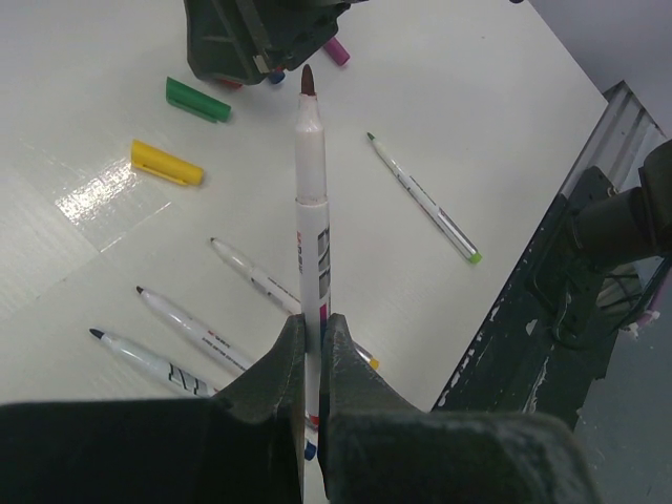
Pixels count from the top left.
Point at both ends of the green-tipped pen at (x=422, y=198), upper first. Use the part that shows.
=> (x=366, y=135) and (x=478, y=262)
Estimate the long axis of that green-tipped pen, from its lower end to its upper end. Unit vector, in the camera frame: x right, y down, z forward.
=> (-0.68, -0.73, -0.08)
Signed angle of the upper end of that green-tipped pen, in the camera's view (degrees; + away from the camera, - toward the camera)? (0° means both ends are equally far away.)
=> -7
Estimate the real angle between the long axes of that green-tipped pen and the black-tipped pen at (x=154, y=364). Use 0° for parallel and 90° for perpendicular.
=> 14°.
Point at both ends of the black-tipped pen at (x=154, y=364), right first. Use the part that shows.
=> (x=213, y=398) and (x=90, y=329)
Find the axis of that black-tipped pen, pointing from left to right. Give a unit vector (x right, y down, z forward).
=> (0.82, 0.55, 0.17)
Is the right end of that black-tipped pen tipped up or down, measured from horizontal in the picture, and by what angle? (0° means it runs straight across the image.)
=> Down by 29°.
